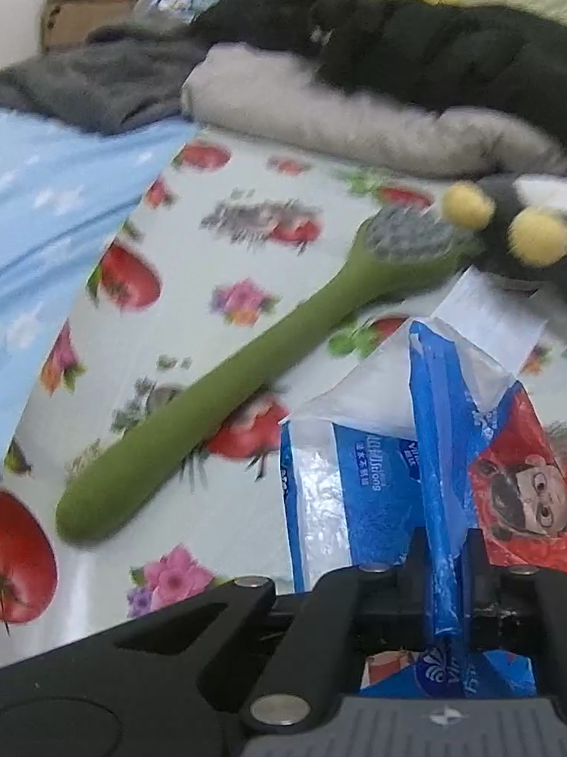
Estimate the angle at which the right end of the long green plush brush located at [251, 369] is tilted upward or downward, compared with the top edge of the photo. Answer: upward by 40°
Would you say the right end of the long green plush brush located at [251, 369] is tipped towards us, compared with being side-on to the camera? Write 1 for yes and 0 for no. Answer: 0
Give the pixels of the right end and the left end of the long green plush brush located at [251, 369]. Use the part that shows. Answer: [455, 213] and [63, 540]
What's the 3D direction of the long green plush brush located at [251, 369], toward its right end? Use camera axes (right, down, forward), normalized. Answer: (0.61, -0.53, 0.58)
